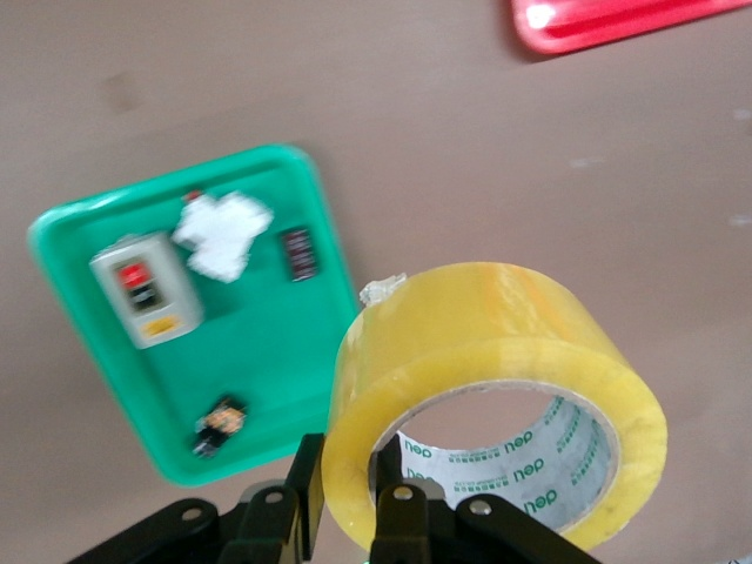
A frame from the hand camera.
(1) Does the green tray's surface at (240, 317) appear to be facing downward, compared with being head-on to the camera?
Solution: Yes
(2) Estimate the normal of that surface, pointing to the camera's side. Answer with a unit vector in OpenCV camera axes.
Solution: [0.17, 0.32, -0.93]
